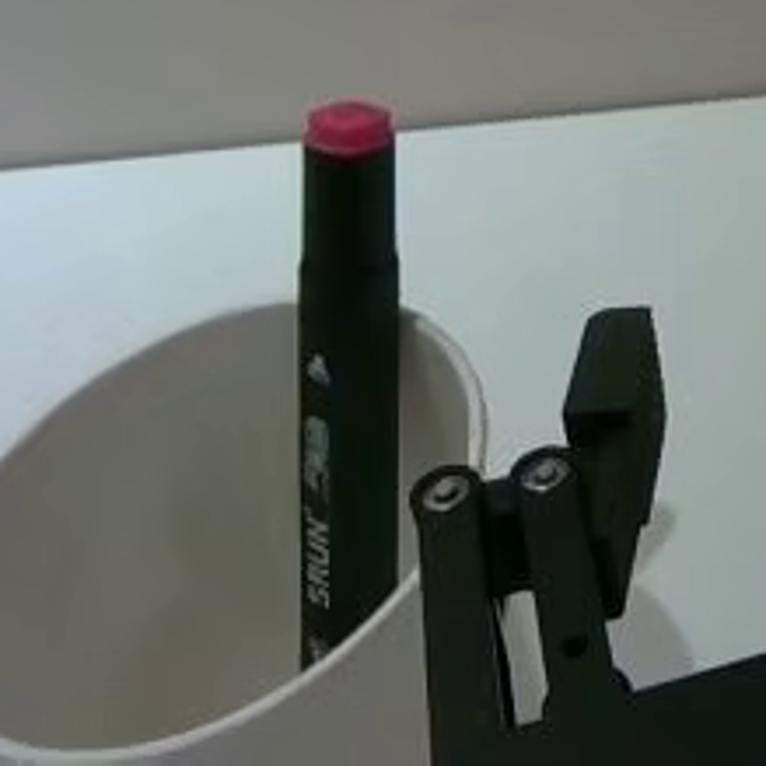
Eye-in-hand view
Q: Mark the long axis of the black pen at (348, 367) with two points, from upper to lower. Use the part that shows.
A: (348, 103) and (349, 659)
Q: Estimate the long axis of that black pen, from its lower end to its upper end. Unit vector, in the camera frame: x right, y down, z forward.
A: [-0.04, -0.82, -0.56]
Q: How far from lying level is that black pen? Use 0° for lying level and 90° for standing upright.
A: 68 degrees
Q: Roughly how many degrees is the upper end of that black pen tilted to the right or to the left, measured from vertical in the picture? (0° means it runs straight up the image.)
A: 0 degrees
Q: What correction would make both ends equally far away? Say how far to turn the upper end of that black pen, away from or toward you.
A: turn it 35 degrees away from me
